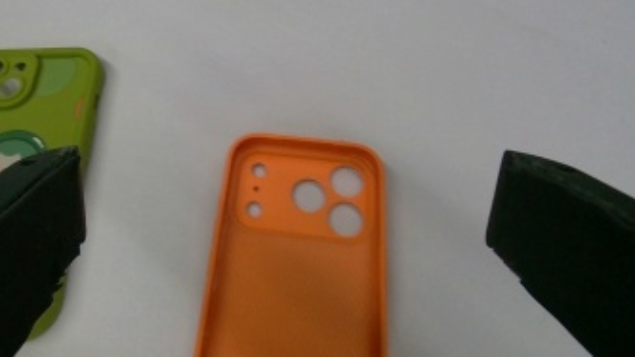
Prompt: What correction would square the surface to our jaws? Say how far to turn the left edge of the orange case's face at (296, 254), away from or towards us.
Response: Turn it towards us by 3 deg

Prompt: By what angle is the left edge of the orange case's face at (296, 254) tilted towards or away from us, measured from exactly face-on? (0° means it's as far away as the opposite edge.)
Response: Towards by 4 deg

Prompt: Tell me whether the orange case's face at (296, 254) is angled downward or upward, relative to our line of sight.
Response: Up

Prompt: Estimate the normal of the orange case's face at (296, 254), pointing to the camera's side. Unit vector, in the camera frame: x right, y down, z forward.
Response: (0.11, -0.38, -0.92)

